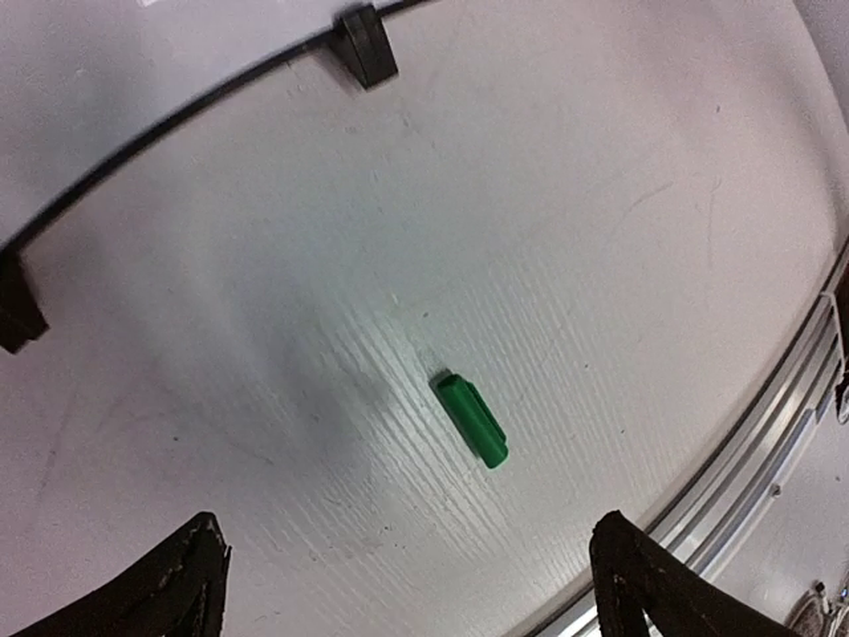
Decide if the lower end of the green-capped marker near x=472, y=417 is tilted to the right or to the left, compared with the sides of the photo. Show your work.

Ends: lower x=503, y=461; upper x=441, y=374
Result: Right.

